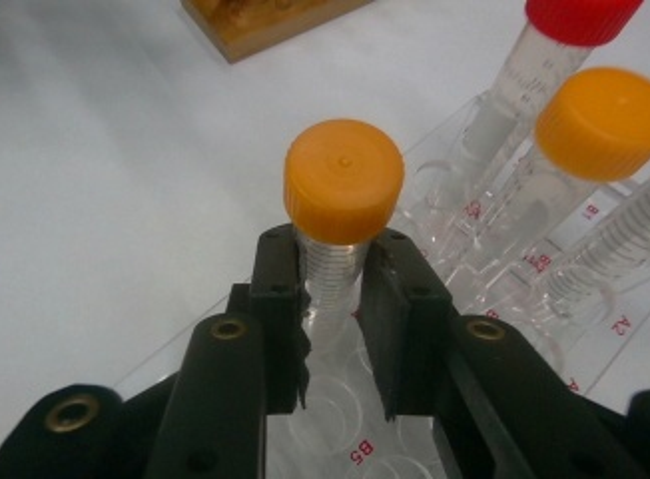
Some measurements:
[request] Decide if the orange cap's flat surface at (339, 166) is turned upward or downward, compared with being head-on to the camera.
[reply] up
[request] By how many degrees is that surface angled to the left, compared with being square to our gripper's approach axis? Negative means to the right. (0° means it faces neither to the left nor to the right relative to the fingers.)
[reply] 2
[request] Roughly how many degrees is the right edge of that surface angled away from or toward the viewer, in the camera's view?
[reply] away by 6 deg
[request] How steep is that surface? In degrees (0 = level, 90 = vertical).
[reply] 4 deg
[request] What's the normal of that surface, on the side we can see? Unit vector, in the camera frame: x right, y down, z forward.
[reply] (0.06, -0.40, -0.91)
